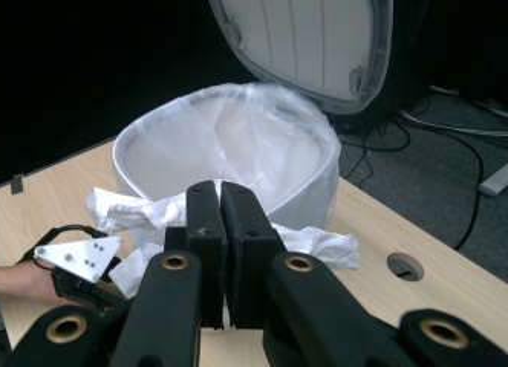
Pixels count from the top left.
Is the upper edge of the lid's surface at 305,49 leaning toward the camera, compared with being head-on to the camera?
yes
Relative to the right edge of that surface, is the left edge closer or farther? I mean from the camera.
farther
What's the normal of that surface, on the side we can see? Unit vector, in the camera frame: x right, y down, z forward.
x=-0.67, y=0.69, z=-0.27
